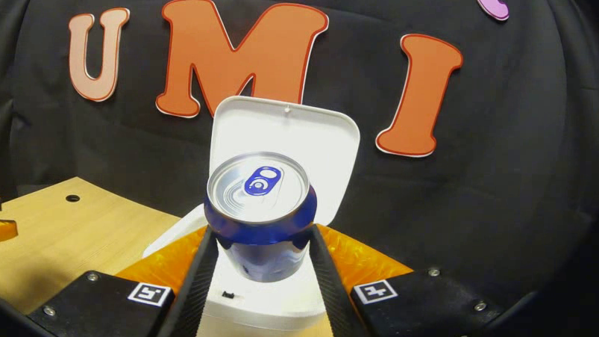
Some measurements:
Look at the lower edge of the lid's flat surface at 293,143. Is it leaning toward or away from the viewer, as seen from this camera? Away from the viewer.
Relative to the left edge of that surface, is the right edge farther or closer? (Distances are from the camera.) Closer.
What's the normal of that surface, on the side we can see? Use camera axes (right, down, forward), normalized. x=-0.12, y=0.35, z=-0.93
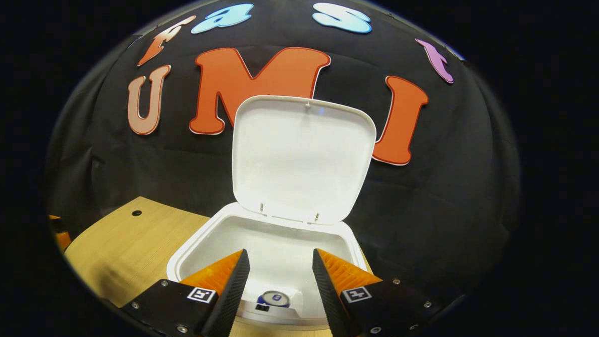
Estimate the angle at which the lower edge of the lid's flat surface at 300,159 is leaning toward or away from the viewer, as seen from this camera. Away from the viewer by 12°.
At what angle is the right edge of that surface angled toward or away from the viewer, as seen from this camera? Toward the viewer by 6°.
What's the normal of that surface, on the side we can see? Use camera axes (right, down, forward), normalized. x=-0.10, y=0.27, z=-0.96
